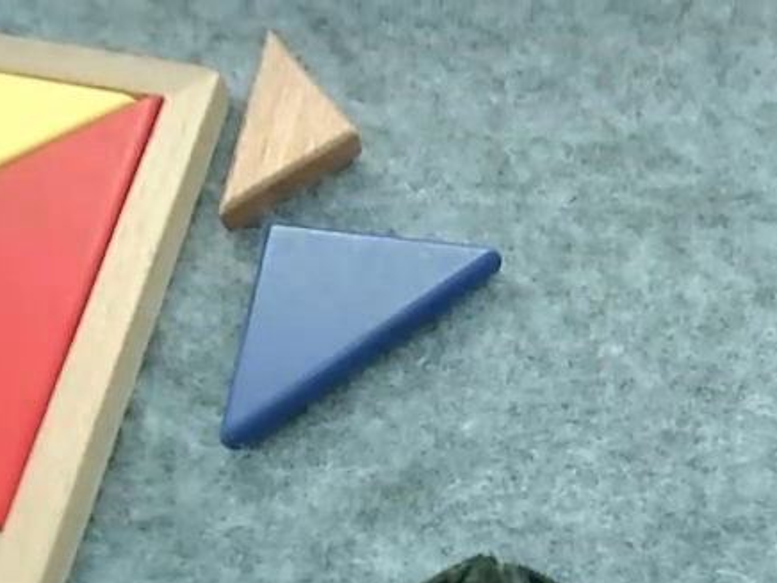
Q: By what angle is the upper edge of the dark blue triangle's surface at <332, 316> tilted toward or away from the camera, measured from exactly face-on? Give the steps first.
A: Normal (right, down, forward): x=-0.13, y=-0.46, z=-0.88
Result: Away from the camera by 26 deg.
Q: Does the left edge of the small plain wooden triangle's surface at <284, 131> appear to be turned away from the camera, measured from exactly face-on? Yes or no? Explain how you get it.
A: Normal (right, down, forward): x=-0.14, y=-0.47, z=-0.87
Result: Yes.
